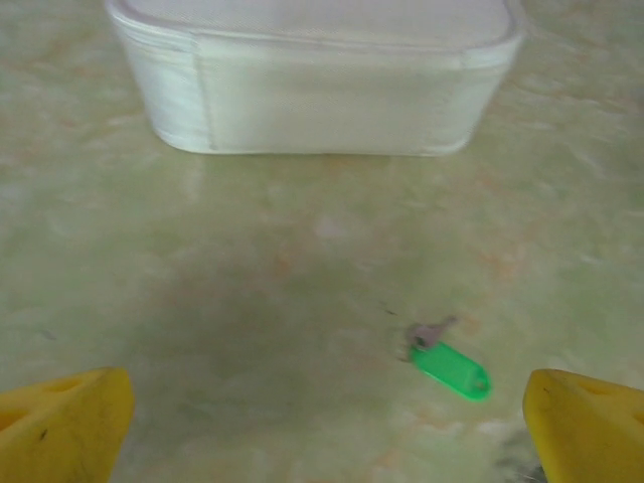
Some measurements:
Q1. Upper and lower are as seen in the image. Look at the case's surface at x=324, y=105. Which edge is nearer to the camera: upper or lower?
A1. upper

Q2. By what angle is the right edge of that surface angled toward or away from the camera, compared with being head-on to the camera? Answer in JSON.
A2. {"direction": "away", "degrees": 5}

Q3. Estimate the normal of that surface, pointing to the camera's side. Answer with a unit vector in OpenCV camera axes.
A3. (0.07, 0.87, -0.49)

